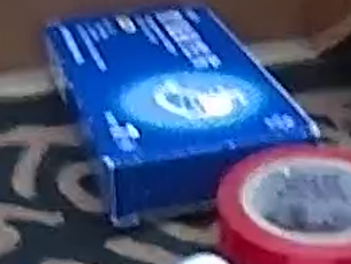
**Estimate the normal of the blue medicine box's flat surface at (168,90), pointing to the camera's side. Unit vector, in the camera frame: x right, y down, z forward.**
x=-0.03, y=-0.90, z=-0.44

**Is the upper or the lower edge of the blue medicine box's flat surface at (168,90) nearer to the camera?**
Lower

